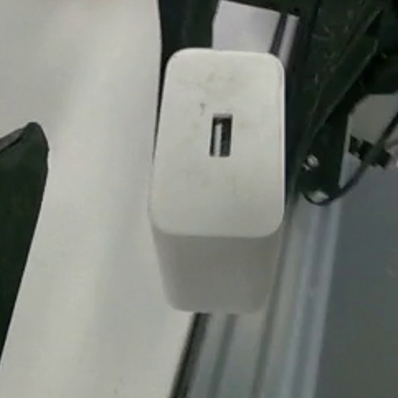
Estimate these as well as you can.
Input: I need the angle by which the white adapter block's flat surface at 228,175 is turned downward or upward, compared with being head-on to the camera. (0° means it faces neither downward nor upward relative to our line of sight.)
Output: 28° up
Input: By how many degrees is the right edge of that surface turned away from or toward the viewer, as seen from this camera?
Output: 0°
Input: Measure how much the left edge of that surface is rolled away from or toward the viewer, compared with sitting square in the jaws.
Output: 2° toward
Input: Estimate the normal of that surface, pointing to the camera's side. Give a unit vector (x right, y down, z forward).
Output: x=-0.04, y=-0.44, z=-0.90
